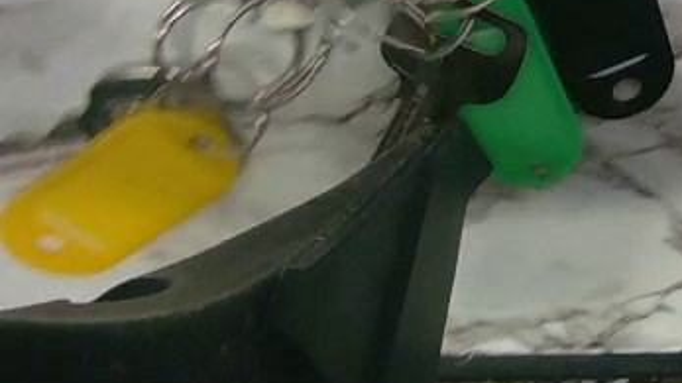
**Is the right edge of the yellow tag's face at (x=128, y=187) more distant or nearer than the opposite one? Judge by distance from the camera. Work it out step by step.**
Normal (right, down, forward): x=-0.14, y=0.61, z=-0.78
Result: Nearer

